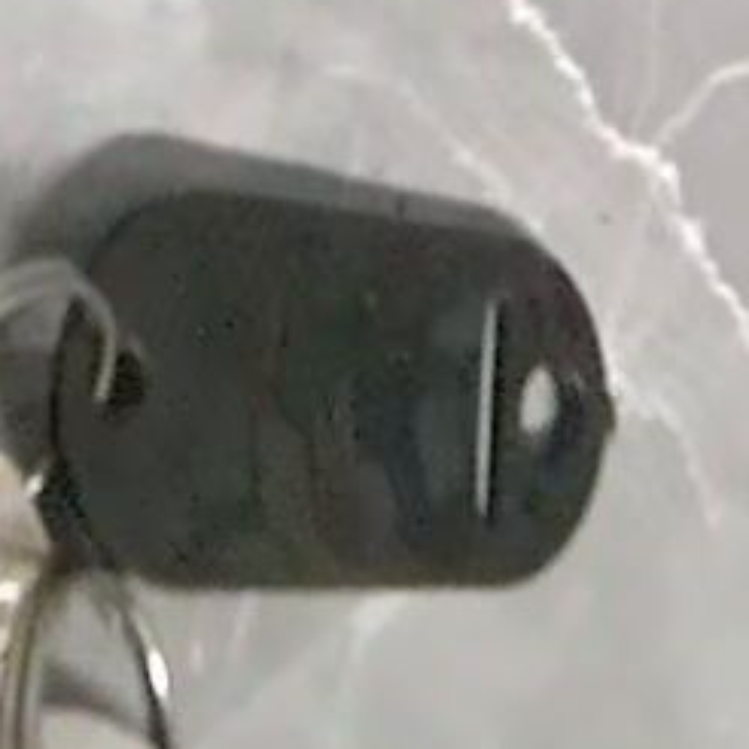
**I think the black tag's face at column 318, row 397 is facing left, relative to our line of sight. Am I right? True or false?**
False.

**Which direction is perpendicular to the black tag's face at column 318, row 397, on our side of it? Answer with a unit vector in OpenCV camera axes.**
[0.69, 0.07, -0.72]

